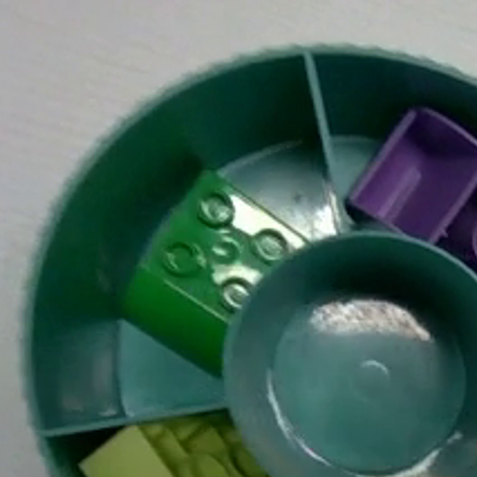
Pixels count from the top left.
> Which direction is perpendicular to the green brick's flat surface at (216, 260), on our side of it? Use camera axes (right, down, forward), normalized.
(-0.01, 0.01, -1.00)
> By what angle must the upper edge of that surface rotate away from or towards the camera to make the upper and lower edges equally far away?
Turn it 2° away from the camera
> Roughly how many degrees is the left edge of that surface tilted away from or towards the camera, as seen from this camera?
2° away
